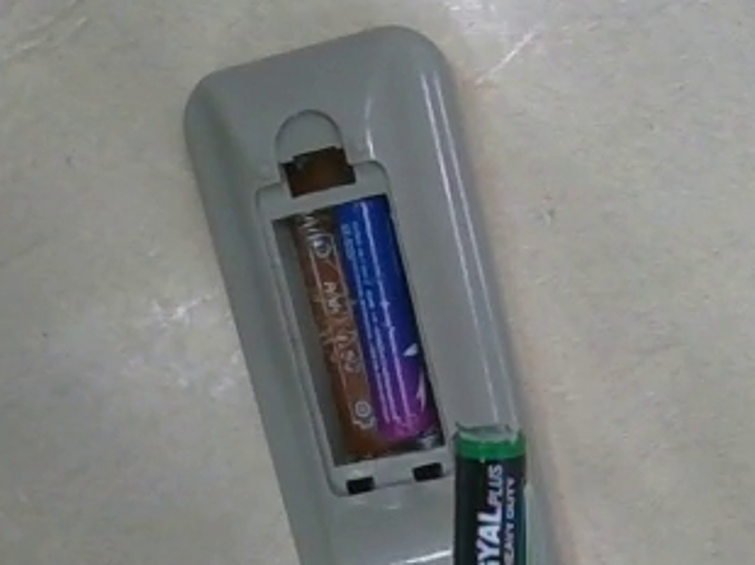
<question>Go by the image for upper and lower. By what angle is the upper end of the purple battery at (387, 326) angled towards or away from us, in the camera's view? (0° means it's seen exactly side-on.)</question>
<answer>3° towards us</answer>
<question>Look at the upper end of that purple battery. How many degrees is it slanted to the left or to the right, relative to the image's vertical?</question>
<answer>12° to the left</answer>
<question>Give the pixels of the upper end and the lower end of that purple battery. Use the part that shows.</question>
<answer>(360, 200) and (413, 448)</answer>
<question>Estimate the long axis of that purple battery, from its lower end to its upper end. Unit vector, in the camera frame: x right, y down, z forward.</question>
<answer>(-0.20, -0.98, -0.01)</answer>
